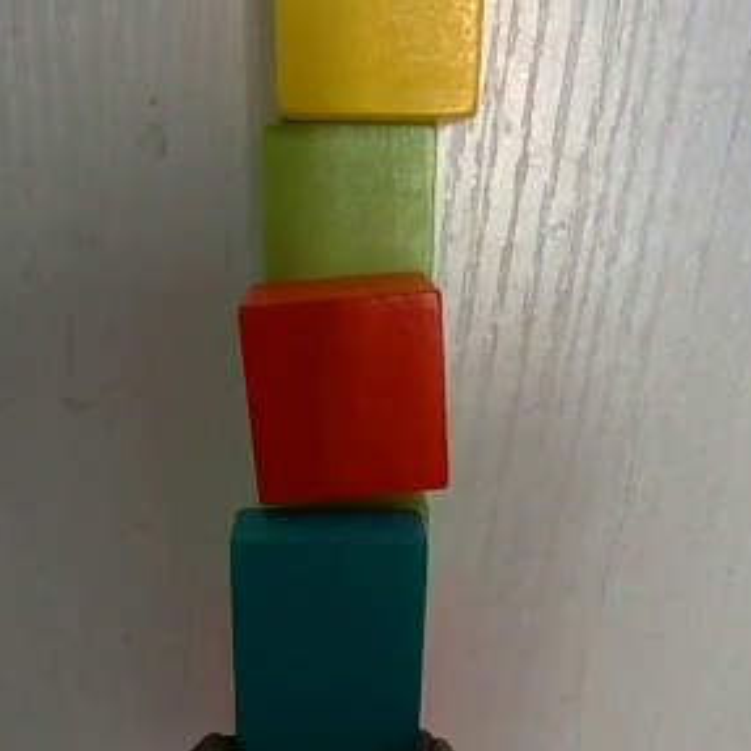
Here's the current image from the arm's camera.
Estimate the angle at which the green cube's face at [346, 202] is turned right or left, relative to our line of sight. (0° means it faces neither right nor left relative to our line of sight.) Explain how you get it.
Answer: Normal (right, down, forward): x=0.07, y=0.21, z=-0.97
Result: 2 degrees right.
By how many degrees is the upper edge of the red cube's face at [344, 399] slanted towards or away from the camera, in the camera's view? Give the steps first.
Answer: Normal (right, down, forward): x=0.03, y=0.14, z=-0.99
Result: 9 degrees towards.
